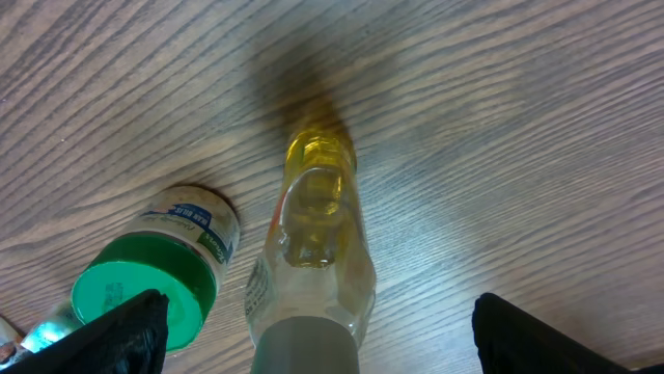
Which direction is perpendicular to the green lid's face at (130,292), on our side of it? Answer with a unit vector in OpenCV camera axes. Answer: [0.00, 0.39, -0.92]
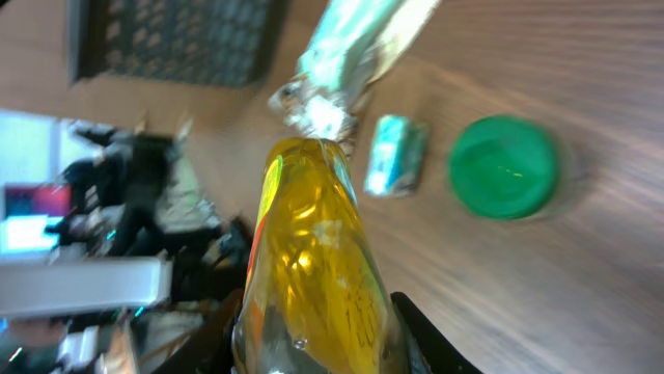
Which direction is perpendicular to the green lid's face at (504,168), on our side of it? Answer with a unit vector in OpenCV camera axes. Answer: [-0.73, -0.08, -0.67]
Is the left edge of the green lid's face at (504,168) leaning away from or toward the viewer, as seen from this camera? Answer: Away from the viewer.
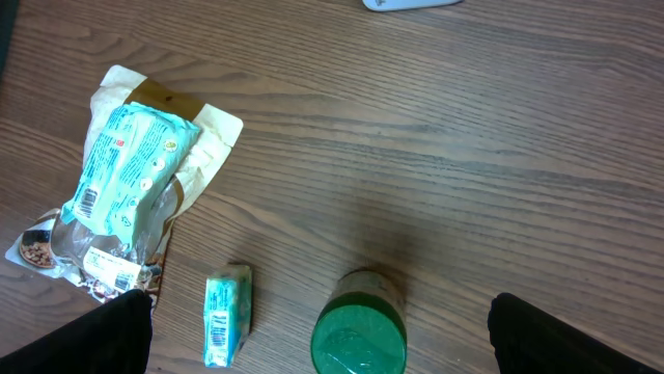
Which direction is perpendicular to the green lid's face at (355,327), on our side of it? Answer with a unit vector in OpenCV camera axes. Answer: [-0.16, 0.03, -0.99]
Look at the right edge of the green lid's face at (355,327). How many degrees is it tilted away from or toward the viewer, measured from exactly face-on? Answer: Toward the viewer by 6 degrees.
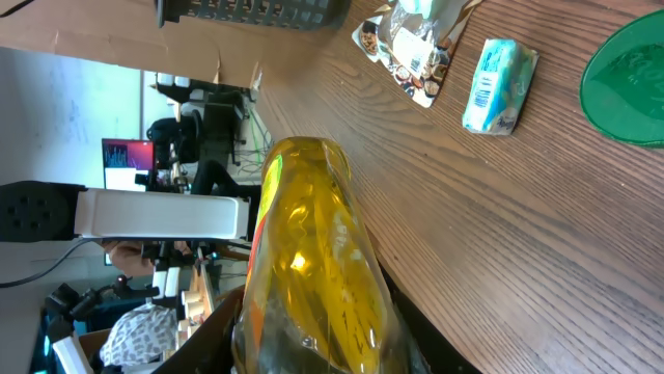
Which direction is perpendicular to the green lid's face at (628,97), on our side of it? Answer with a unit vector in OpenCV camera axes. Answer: [-0.87, -0.02, -0.49]
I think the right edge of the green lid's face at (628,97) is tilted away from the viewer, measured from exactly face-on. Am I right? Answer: No.
